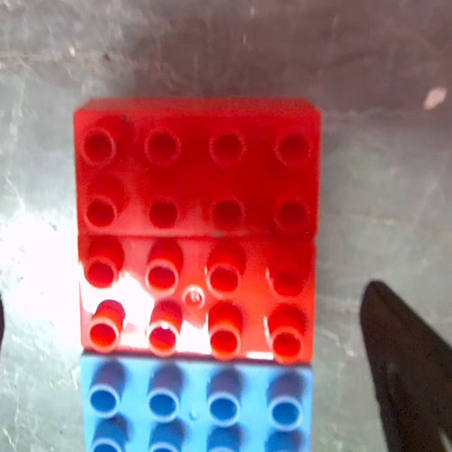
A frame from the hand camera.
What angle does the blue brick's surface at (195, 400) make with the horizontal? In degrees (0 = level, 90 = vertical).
0 degrees
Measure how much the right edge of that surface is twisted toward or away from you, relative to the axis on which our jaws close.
3 degrees toward
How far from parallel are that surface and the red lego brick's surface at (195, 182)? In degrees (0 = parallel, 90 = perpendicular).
0 degrees
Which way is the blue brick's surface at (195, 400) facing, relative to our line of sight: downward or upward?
Down
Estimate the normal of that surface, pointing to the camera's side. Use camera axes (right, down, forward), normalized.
x=0.04, y=0.43, z=-0.90
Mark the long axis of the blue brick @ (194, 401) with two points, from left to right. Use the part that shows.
(77, 392) and (315, 409)
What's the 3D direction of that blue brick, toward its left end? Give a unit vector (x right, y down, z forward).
x=-1.00, y=-0.03, z=-0.06
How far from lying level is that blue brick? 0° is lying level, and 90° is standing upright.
0 degrees
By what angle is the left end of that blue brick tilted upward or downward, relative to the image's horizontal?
4 degrees up
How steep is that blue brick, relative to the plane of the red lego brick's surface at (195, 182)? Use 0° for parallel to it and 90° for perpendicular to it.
0 degrees
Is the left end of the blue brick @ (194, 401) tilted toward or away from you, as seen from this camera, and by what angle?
0 degrees
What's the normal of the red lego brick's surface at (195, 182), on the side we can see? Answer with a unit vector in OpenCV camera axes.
x=0.04, y=0.43, z=-0.90
